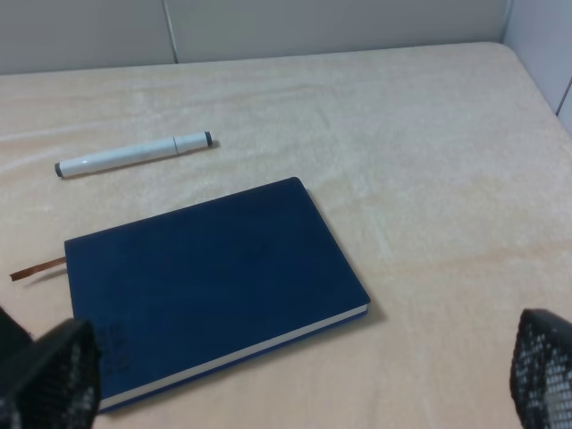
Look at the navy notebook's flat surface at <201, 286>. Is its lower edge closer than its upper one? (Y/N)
Y
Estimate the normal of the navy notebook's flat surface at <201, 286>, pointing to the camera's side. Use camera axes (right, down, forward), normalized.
x=-0.03, y=-0.67, z=-0.74
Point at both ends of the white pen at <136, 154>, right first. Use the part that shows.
<211, 138> and <55, 171>
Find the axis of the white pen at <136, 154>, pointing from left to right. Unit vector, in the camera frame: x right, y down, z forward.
x=0.95, y=-0.24, z=0.18
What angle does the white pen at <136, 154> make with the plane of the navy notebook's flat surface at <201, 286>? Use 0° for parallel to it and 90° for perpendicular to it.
0 deg
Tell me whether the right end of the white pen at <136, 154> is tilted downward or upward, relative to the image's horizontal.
Upward
